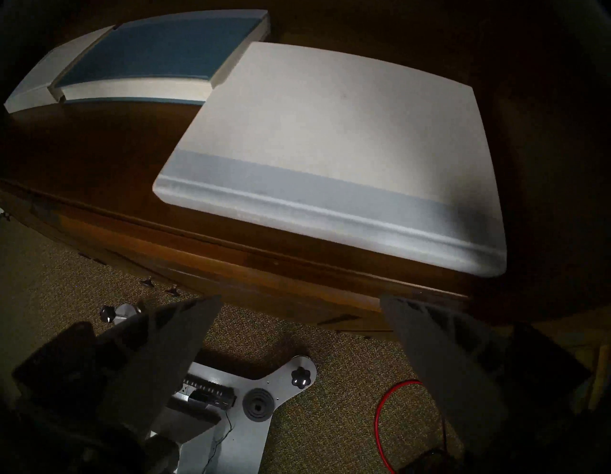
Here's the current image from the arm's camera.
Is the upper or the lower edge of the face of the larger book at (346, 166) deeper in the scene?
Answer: Upper
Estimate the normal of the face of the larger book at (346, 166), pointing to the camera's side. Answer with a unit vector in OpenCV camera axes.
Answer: (0.03, -0.36, -0.93)
